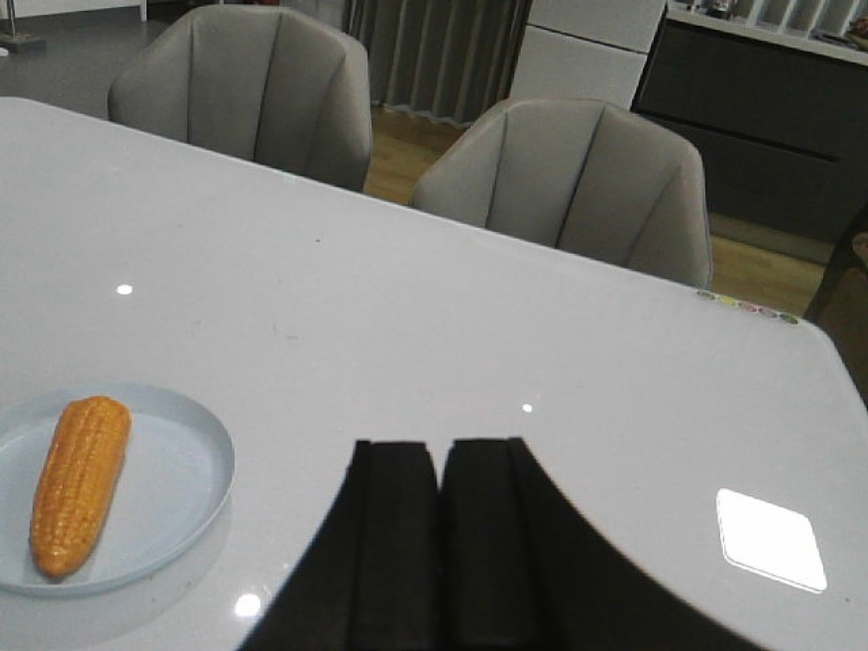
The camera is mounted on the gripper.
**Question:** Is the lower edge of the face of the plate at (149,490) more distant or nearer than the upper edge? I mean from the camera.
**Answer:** Nearer

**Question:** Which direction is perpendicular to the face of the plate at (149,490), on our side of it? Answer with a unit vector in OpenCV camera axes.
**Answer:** (0.20, -0.82, -0.53)

